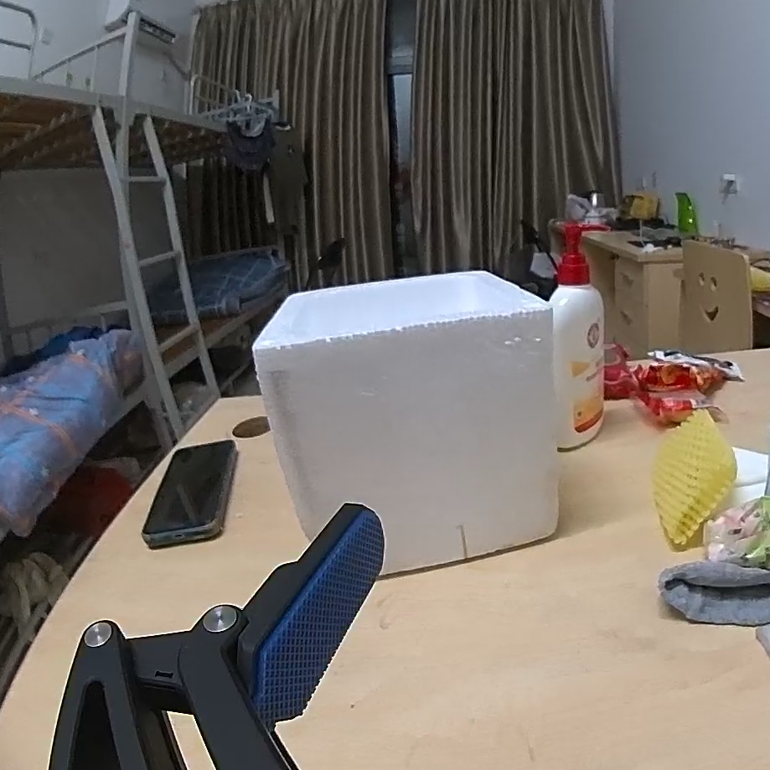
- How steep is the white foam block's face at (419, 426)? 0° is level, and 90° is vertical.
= 89°
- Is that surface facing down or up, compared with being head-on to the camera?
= down
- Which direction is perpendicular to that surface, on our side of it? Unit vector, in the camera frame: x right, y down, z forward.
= x=0.06, y=0.33, z=-0.94
